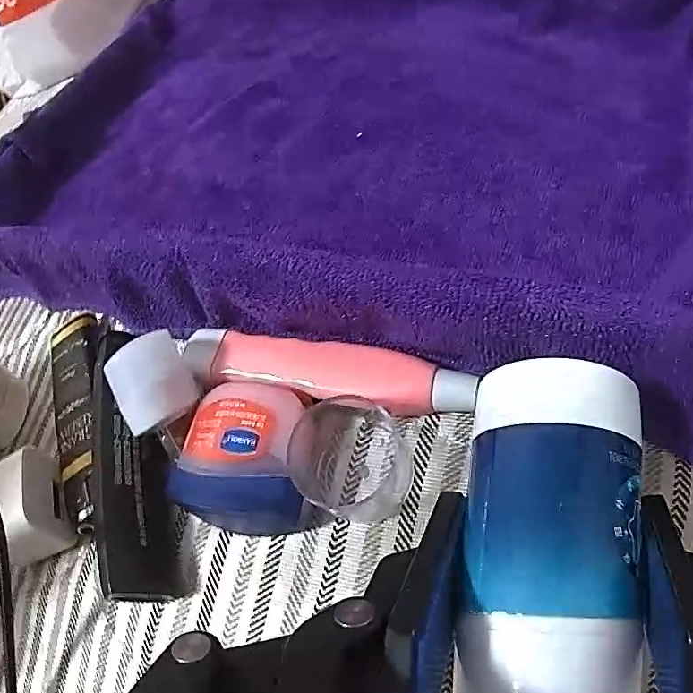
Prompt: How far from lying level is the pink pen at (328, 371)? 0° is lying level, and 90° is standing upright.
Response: 1 degree

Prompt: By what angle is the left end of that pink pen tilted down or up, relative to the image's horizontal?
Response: 10 degrees up

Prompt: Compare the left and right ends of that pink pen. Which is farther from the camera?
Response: Left

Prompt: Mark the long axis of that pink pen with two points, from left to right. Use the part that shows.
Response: (183, 345) and (476, 396)

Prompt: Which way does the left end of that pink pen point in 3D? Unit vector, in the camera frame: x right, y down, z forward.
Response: x=-0.92, y=-0.14, z=0.37

